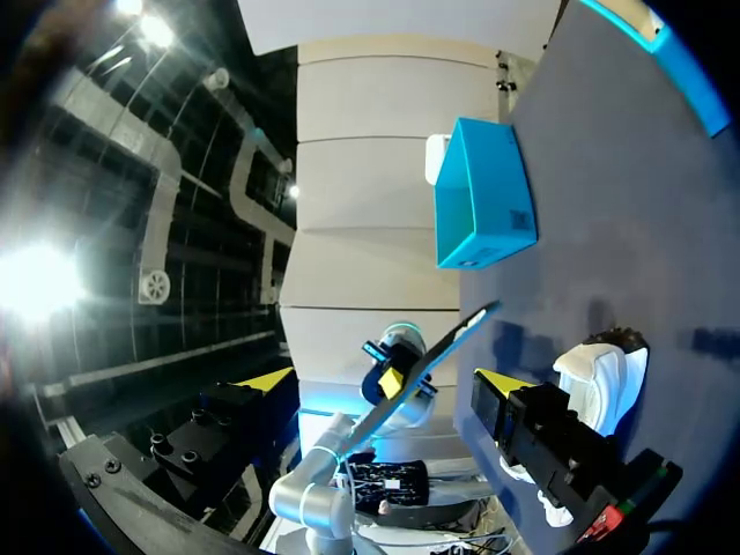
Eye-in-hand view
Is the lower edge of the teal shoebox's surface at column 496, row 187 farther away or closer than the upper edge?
Closer

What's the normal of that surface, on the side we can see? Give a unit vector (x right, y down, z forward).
x=-0.06, y=-0.14, z=-0.99

